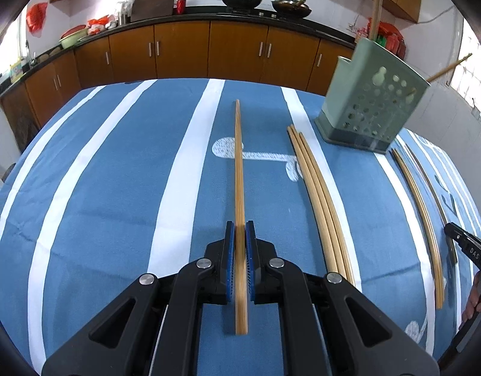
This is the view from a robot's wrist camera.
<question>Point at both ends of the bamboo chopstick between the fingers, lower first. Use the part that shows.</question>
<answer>(x=241, y=335) and (x=237, y=99)</answer>
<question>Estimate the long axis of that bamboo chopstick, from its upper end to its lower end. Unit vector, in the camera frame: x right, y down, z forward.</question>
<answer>(0.02, 0.80, -0.61)</answer>
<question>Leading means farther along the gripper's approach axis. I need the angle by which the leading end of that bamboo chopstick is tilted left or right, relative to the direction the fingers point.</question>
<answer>1° left</answer>
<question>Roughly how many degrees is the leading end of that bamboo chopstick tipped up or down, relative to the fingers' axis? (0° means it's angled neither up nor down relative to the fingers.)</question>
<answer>35° up</answer>
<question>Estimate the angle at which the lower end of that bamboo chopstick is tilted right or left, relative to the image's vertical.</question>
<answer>1° right</answer>
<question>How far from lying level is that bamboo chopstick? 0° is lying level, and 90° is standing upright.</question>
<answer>0°</answer>
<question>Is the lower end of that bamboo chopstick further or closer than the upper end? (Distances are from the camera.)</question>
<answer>closer</answer>
